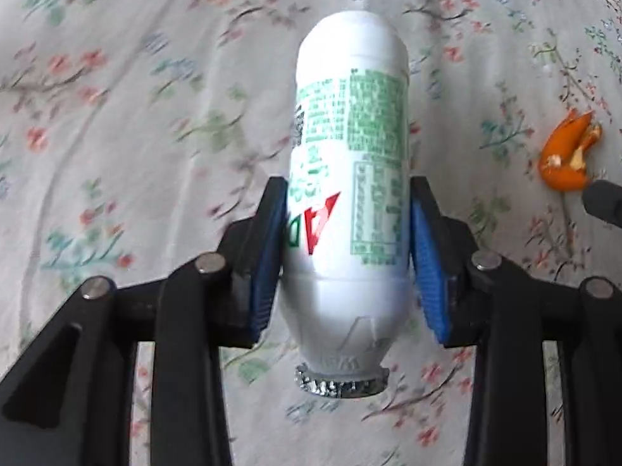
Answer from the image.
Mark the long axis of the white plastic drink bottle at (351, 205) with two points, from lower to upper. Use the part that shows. (347, 396) and (353, 10)
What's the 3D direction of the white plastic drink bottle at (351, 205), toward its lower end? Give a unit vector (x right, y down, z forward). x=-0.04, y=0.99, z=-0.10
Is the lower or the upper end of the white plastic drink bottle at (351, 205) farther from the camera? Upper.
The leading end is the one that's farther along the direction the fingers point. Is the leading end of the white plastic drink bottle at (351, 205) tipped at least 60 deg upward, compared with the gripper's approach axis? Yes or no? No.
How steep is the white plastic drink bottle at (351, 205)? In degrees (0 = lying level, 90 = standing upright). 4 deg.
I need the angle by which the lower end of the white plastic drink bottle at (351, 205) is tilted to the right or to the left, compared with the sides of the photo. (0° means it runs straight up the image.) 1 deg left.
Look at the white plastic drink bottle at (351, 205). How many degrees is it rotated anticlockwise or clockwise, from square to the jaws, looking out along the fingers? 1 deg clockwise.
